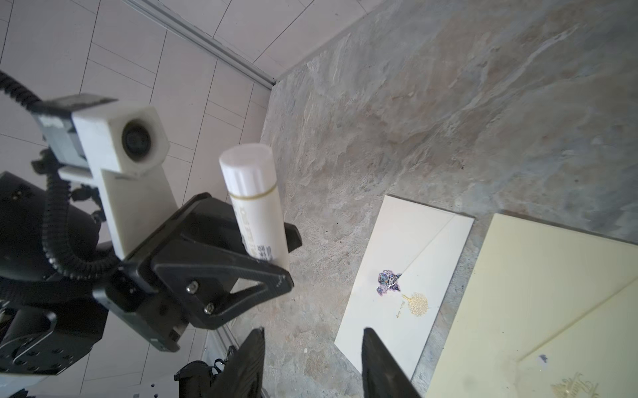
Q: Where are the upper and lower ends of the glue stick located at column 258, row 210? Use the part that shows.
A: column 241, row 144 and column 274, row 274
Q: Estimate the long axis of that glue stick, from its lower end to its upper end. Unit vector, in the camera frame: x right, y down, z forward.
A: (-0.06, -0.83, -0.55)
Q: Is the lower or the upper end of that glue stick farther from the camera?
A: the lower end
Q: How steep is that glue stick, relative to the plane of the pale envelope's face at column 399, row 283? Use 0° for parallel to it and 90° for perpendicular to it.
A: 36 deg
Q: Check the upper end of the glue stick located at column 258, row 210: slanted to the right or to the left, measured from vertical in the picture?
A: to the left
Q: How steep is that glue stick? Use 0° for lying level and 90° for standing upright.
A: 36 deg
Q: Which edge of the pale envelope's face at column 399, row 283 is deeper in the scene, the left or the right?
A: the left edge
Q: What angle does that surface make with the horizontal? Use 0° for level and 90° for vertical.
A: 2 deg
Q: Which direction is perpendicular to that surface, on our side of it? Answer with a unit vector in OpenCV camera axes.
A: (-0.73, -0.22, -0.64)
